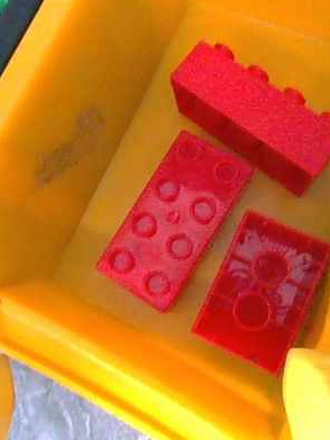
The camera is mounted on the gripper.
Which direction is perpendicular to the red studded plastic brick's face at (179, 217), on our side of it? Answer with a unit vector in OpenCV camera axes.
x=-0.11, y=-0.17, z=-0.98
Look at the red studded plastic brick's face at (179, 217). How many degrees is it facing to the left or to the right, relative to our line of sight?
To the left by 5 degrees
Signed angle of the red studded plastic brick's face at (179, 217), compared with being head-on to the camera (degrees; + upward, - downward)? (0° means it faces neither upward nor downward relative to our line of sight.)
10
